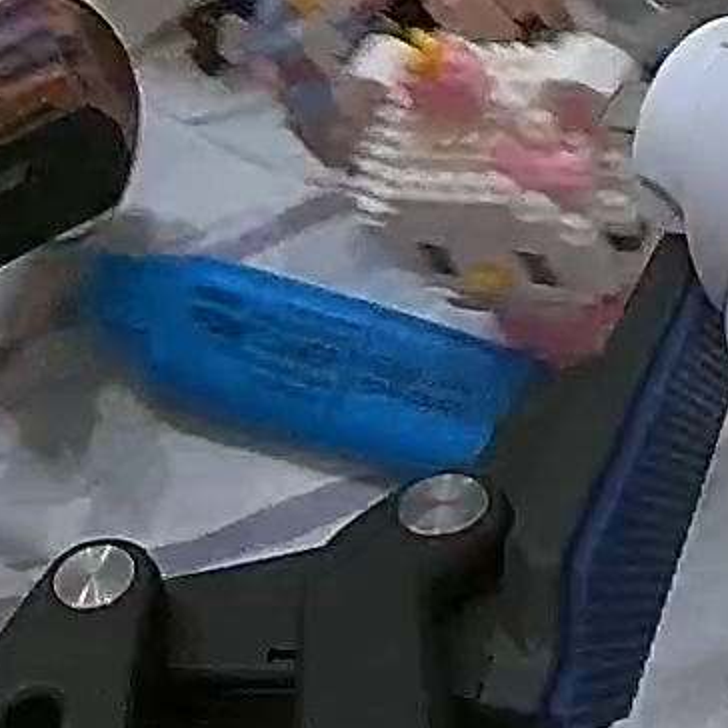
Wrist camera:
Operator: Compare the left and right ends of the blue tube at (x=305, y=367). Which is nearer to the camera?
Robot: The right end.
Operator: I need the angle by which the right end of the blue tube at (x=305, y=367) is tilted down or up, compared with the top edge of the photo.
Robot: 18° down.
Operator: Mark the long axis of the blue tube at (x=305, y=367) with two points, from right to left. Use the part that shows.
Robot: (x=534, y=432) and (x=81, y=288)
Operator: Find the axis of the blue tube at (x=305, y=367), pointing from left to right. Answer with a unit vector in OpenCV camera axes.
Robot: x=0.75, y=0.19, z=-0.63
